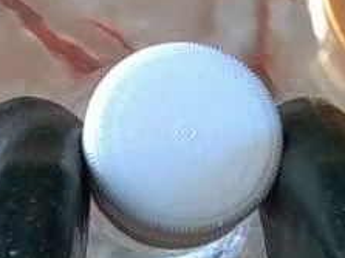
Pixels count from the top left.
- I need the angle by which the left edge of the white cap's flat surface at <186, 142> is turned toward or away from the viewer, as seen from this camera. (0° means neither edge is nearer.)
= toward the viewer by 4 deg
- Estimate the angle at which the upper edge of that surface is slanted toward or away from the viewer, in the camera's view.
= away from the viewer by 19 deg
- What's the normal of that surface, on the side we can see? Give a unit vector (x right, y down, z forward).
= x=0.04, y=-0.34, z=-0.94
